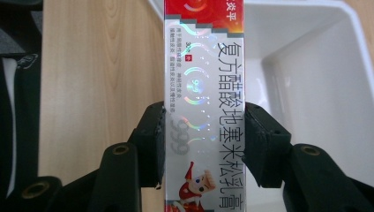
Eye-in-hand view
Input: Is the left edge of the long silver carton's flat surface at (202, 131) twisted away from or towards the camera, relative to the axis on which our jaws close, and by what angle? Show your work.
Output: Normal (right, down, forward): x=0.00, y=-0.05, z=-1.00
Line between the fingertips: x=1.00, y=0.01, z=0.01
Result: 0 deg
